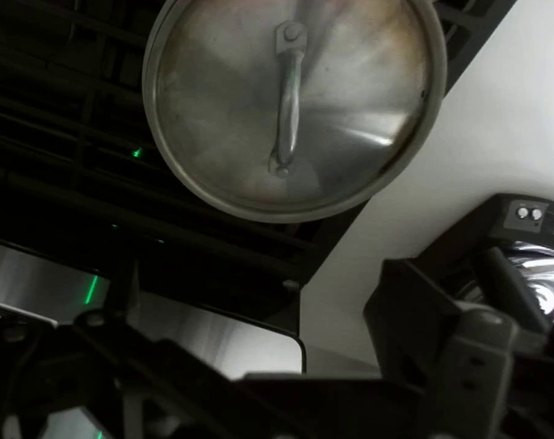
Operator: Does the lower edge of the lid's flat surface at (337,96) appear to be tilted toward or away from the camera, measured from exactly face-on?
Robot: away
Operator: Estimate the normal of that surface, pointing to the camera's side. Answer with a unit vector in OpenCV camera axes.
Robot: [-0.03, 0.57, -0.82]
